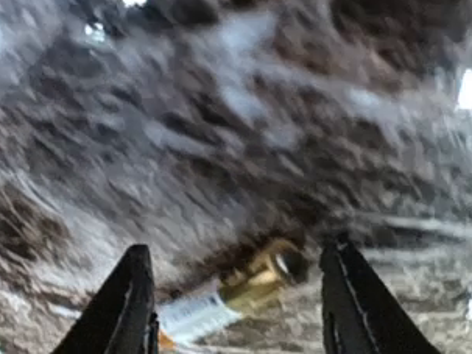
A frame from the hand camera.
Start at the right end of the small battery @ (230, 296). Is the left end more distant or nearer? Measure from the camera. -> More distant
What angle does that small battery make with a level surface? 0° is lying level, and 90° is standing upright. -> 13 degrees
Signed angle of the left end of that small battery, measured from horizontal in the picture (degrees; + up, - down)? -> -30
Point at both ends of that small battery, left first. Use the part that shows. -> (157, 337) and (301, 252)
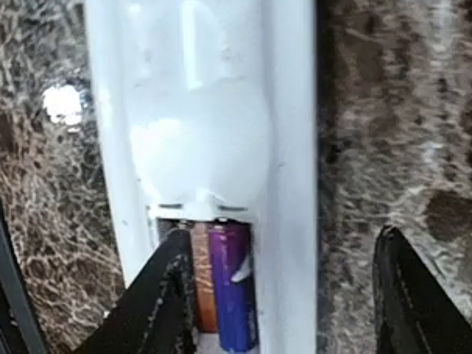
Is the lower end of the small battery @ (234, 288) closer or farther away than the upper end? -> Farther away
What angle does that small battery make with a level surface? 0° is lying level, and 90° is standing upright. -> 0 degrees
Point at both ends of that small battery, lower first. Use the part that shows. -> (241, 353) and (228, 222)
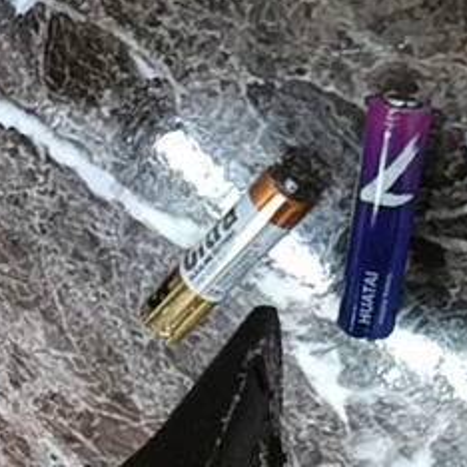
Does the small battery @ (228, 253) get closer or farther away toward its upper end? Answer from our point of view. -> Closer
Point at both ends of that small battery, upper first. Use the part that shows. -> (303, 174) and (151, 331)
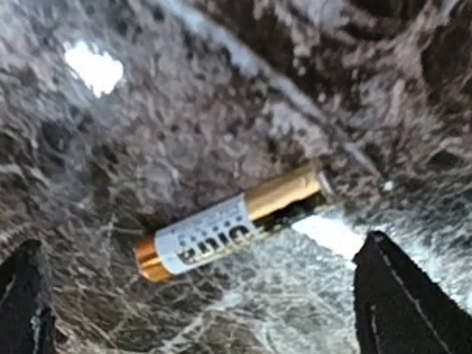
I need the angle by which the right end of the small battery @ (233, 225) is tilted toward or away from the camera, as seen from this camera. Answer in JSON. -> {"direction": "toward", "degrees": 24}
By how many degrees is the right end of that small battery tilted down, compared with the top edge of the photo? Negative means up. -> -25
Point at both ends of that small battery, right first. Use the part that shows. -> (326, 178) and (138, 266)
